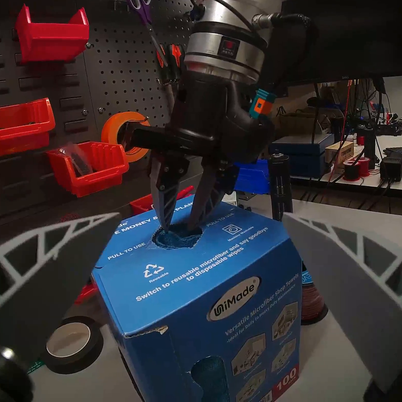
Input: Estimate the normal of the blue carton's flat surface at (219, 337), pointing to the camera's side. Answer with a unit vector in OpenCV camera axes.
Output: [0.58, 0.22, -0.79]
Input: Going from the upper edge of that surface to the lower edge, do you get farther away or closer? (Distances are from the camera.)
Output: farther away
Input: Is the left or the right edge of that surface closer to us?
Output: left
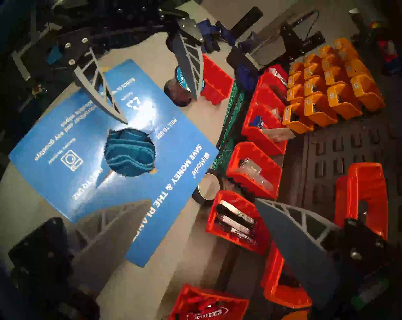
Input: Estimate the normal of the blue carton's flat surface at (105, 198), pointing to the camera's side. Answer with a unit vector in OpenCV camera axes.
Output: [0.53, -0.18, -0.83]
